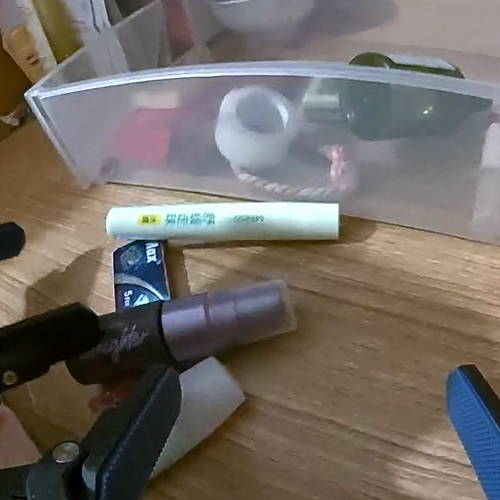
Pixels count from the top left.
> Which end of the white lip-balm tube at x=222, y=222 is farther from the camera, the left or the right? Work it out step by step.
Ends: left x=106, y=226; right x=338, y=221
Axis, right to left (right, down, forward): [-0.98, 0.00, 0.20]
Result: the left end
